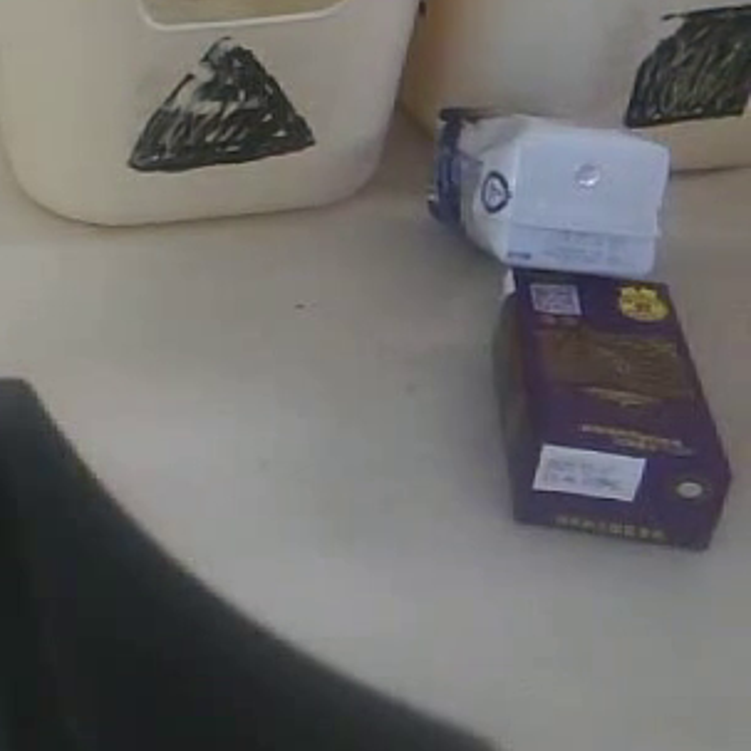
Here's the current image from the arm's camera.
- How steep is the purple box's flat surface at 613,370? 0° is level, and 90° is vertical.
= 1 deg
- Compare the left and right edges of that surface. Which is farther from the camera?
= Right
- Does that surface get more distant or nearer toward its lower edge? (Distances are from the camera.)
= Nearer
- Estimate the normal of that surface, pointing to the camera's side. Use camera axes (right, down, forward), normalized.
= (0.15, -0.76, -0.63)
